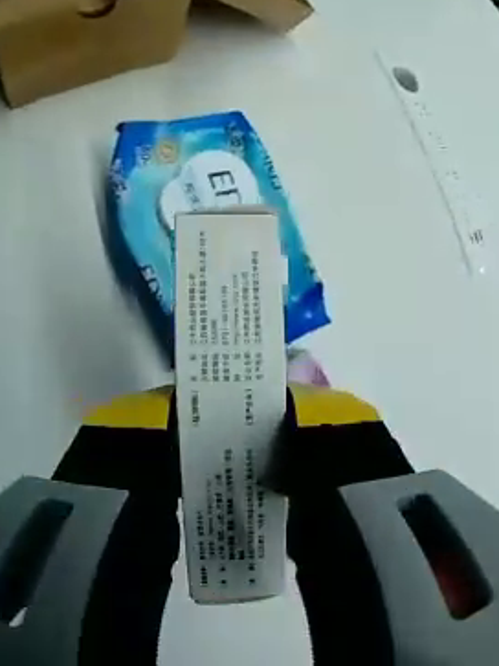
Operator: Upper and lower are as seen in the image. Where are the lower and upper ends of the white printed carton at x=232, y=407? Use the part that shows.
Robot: x=236, y=602 and x=228, y=205
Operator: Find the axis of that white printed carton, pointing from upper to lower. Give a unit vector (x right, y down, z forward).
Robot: [0.03, 1.00, -0.05]
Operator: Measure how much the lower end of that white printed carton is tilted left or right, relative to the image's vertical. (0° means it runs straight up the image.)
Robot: 1° right.
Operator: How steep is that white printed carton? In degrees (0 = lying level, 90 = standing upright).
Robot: 1°.
